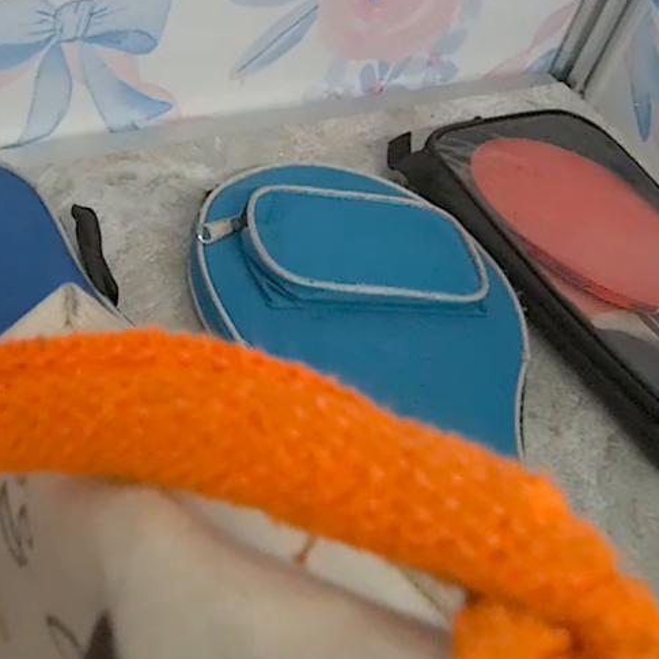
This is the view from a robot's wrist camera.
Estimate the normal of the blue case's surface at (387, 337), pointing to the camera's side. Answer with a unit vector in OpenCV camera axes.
(0.25, -0.54, -0.81)
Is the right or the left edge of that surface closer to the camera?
Left
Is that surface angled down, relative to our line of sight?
No
